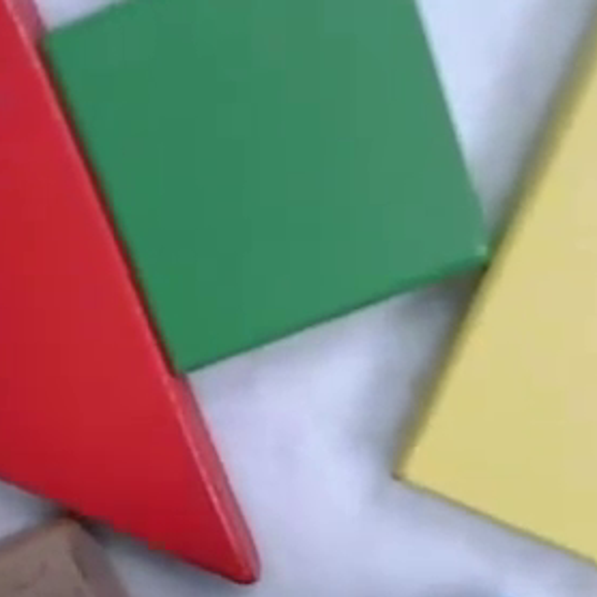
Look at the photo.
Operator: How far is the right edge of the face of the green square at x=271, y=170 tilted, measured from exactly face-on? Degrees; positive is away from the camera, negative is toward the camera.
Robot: -4
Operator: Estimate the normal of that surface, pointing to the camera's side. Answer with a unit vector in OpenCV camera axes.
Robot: (-0.05, 0.12, -0.99)
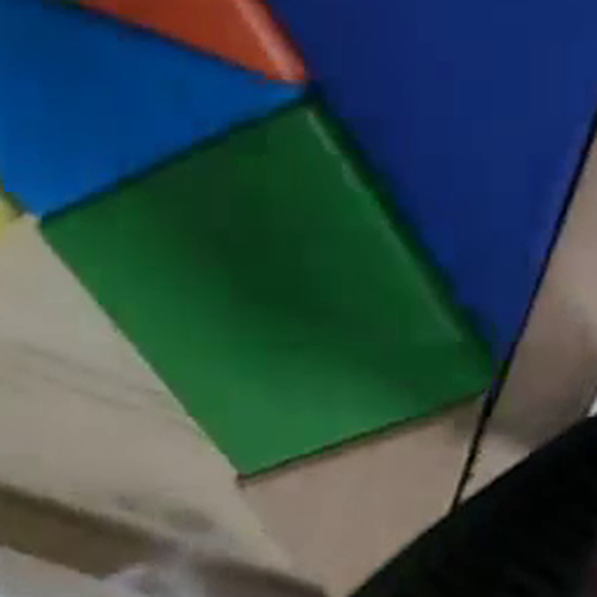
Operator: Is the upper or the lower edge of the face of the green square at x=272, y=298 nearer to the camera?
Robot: Upper.
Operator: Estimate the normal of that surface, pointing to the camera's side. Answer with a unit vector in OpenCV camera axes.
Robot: (-0.40, 0.51, -0.76)
